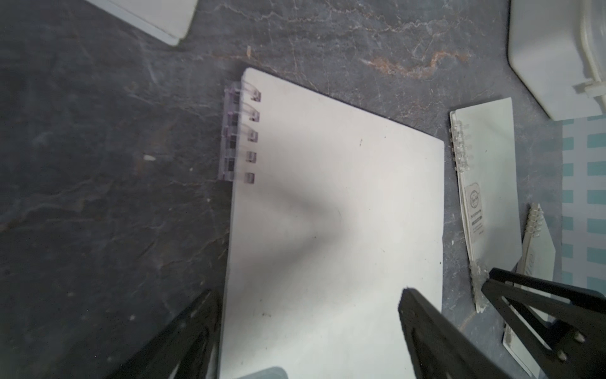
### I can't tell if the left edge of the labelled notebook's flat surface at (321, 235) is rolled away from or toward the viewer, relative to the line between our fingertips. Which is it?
toward the viewer

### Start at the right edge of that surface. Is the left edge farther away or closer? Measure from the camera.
closer

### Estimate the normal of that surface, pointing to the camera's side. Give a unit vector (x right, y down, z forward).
x=0.49, y=0.00, z=-0.87

